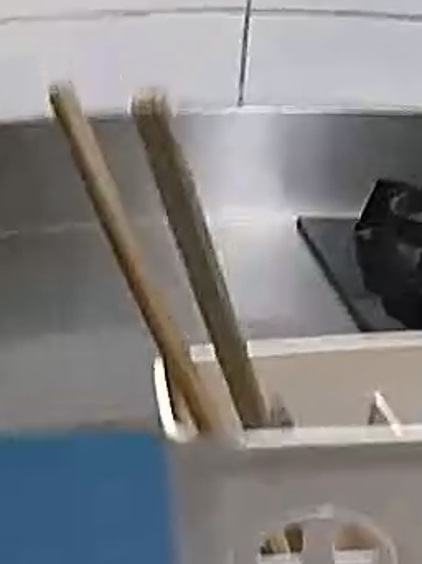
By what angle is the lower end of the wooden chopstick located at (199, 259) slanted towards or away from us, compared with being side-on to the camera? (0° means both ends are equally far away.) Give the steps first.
Ends: lower (257, 429); upper (146, 90)
Axis, upper to lower (right, down, forward): x=0.26, y=0.75, z=0.61
Result: 37 degrees away.

